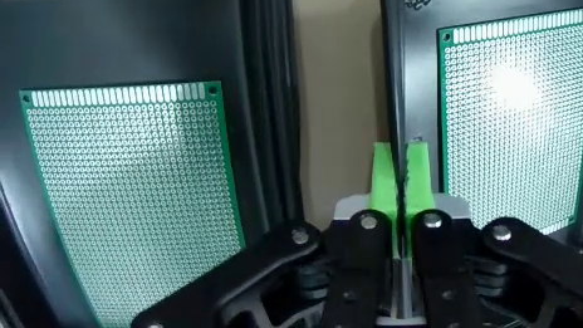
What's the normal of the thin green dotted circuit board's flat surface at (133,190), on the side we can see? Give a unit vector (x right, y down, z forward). (0.13, 0.43, -0.89)
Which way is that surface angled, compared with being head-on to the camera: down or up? down
